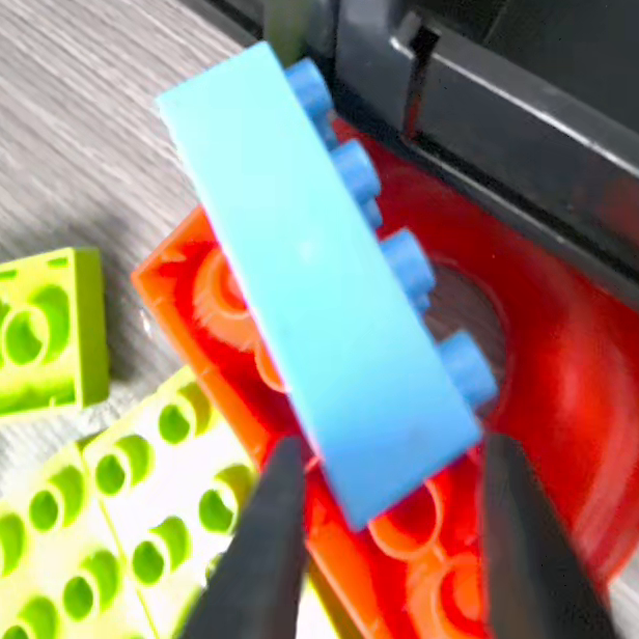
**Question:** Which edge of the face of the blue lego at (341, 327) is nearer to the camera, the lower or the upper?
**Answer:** lower

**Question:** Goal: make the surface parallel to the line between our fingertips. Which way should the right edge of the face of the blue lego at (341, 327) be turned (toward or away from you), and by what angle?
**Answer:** turn it 1° toward me

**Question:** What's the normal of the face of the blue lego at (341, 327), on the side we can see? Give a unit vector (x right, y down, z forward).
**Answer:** x=-0.08, y=-0.15, z=-0.99

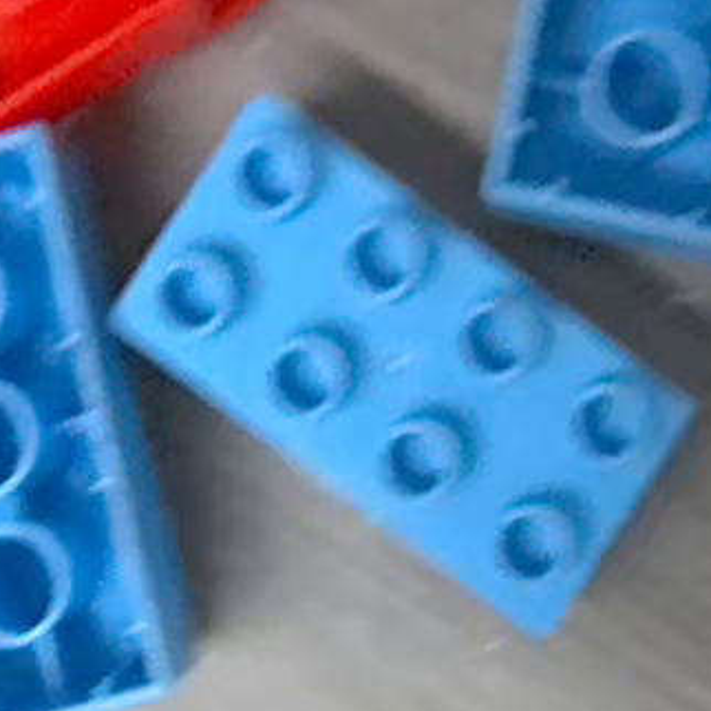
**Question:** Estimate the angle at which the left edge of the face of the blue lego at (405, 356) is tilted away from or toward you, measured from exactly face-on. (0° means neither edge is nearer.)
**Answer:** 5° away

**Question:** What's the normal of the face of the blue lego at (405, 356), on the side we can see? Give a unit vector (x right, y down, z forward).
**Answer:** x=-0.12, y=-0.02, z=-0.99

